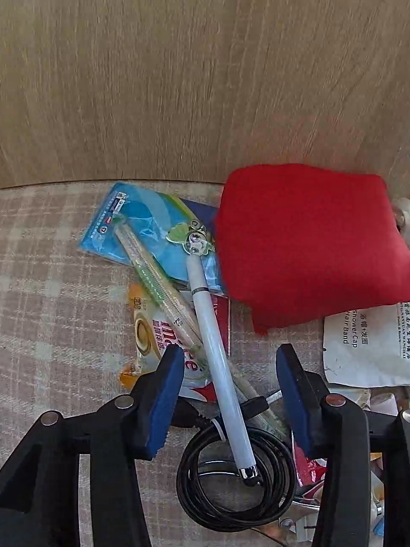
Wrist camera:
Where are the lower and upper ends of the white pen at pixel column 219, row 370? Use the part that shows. column 253, row 485 and column 191, row 253
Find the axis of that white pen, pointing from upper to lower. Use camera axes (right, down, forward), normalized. x=0.21, y=0.83, z=-0.51
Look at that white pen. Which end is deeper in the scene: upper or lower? the upper end
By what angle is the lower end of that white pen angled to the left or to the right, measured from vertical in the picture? to the right by 15 deg
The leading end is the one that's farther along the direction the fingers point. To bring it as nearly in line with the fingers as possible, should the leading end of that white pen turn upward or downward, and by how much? turn it downward by 46 deg
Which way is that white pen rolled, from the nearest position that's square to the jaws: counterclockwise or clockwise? counterclockwise
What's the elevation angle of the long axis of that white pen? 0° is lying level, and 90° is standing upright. 10 deg
